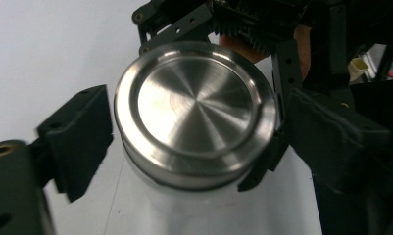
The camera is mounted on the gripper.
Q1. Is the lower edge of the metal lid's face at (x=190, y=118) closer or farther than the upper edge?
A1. closer

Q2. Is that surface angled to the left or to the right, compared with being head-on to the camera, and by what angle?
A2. 6° right

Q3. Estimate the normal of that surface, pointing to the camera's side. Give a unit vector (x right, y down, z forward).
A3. (0.12, -0.44, -0.89)

